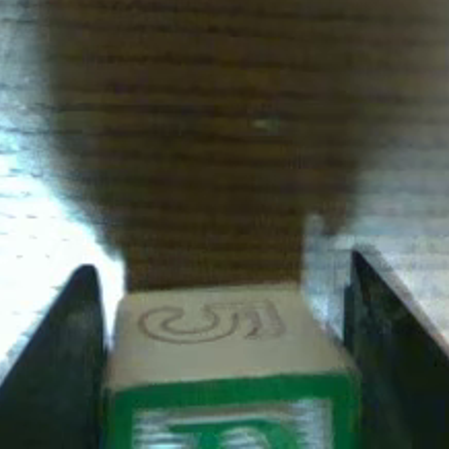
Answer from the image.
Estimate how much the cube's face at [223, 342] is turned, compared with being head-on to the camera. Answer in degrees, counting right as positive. -2
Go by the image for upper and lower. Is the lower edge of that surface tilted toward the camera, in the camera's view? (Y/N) Y
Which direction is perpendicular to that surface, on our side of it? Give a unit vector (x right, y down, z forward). (-0.01, -0.95, -0.30)
